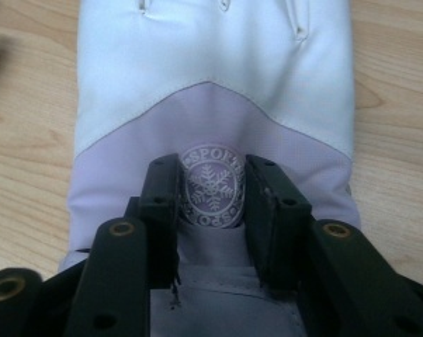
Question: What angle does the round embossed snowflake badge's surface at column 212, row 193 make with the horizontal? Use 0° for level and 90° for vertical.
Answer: 10 deg

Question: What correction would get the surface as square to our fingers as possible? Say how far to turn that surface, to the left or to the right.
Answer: turn it 1 deg left

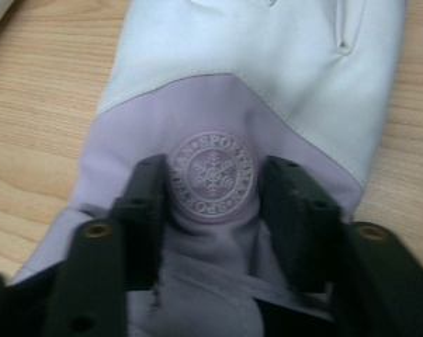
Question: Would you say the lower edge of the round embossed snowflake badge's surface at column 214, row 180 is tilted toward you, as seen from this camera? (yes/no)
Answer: no

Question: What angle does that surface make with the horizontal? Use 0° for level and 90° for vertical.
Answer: 27 deg

